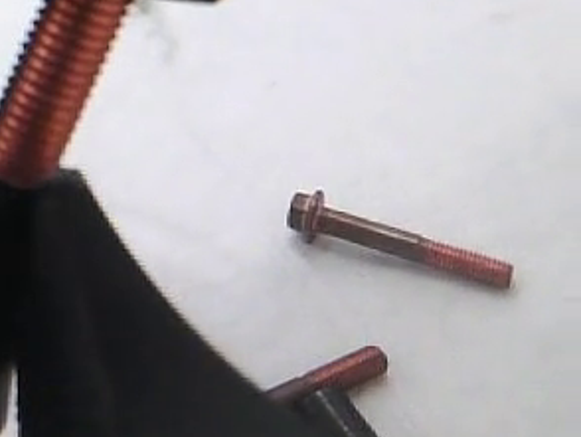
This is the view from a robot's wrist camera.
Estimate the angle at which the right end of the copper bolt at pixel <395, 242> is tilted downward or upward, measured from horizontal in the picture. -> Down by 17 degrees.
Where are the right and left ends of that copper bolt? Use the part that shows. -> <511, 278> and <289, 209>
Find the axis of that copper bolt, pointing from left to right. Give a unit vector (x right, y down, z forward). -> x=0.94, y=0.27, z=-0.20
